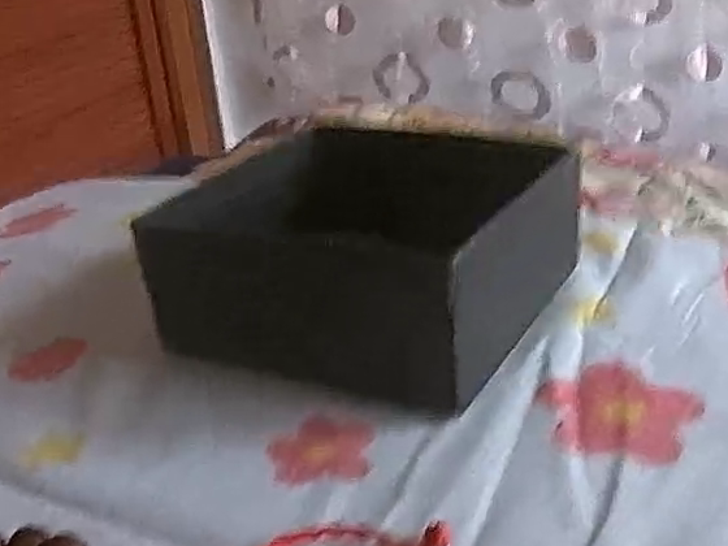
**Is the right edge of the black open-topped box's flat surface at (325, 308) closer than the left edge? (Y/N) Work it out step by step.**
Normal (right, down, forward): (-0.50, 0.41, -0.77)
Result: Y

